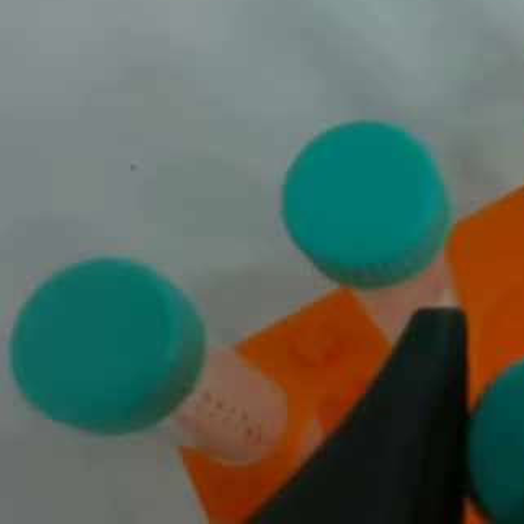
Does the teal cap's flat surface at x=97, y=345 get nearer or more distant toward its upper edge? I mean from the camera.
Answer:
More distant
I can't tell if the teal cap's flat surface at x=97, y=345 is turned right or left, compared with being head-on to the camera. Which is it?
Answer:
Left
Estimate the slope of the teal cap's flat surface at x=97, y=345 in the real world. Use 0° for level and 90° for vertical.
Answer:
3 degrees
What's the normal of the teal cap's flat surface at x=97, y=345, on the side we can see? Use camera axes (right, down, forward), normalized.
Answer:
(-0.21, -0.29, -0.94)
